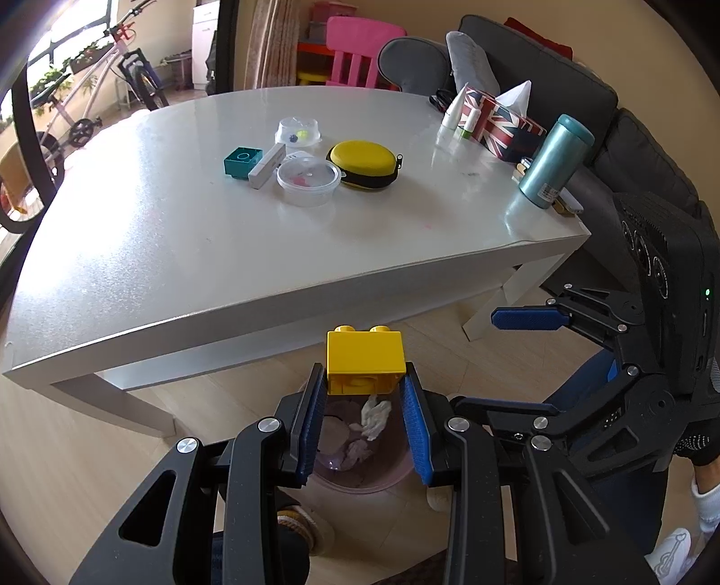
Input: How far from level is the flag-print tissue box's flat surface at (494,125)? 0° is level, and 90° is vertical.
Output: 90°
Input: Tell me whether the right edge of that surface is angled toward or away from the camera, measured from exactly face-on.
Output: toward the camera
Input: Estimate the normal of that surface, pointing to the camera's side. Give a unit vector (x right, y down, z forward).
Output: (-0.89, 0.26, -0.38)
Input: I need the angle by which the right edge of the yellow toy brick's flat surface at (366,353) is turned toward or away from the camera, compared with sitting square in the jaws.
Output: away from the camera by 6°
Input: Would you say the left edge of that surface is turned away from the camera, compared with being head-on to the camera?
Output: no
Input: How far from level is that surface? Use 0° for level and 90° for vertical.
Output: 4°
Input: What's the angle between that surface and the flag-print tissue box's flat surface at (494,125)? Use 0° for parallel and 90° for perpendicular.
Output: 86°
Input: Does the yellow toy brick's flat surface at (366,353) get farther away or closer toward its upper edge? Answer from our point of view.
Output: farther away
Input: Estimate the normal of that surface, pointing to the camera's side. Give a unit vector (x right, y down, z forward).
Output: (0.11, -0.55, -0.83)
